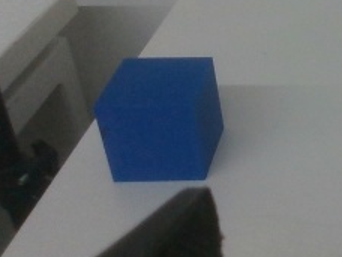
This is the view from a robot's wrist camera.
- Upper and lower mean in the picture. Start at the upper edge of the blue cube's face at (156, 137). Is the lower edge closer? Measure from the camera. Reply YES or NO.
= NO
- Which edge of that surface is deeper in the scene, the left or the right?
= left
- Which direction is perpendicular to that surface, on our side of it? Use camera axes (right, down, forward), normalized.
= x=-0.23, y=0.61, z=-0.76
